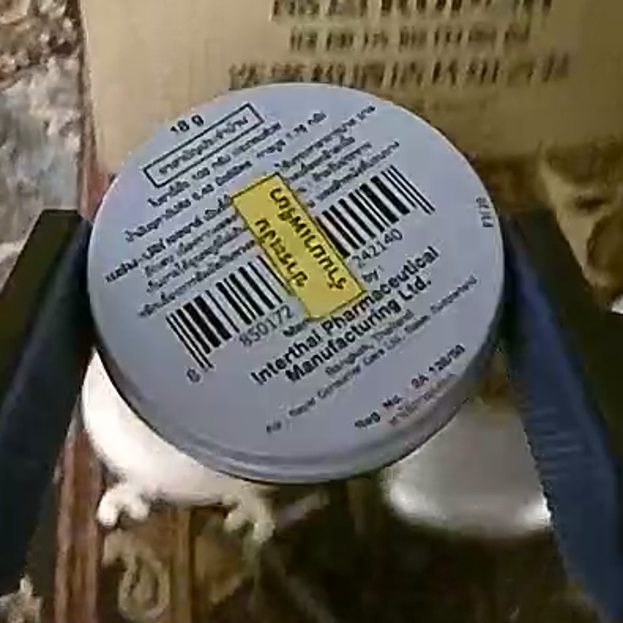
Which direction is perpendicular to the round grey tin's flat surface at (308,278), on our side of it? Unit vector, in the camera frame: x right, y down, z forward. [0.00, -0.37, -0.93]
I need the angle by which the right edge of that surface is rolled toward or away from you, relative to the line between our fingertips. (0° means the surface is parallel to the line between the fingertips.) 2° toward.
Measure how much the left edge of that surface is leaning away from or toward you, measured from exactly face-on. 0°.
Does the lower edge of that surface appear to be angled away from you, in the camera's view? Nope.
